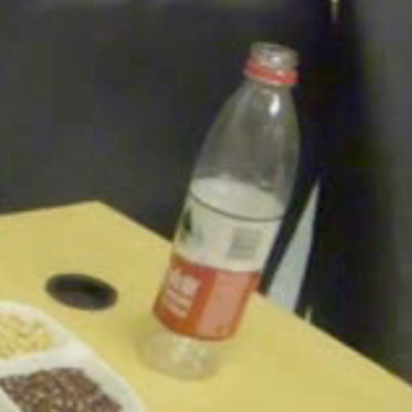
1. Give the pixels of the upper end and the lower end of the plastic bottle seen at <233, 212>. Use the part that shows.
<274, 44> and <170, 375>
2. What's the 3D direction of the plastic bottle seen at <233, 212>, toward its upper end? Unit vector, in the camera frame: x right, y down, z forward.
[0.27, -0.94, -0.21]
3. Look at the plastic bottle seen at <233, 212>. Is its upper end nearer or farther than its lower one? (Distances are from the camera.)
Nearer.
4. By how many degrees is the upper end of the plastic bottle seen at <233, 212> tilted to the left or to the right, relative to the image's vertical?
To the right by 17 deg.
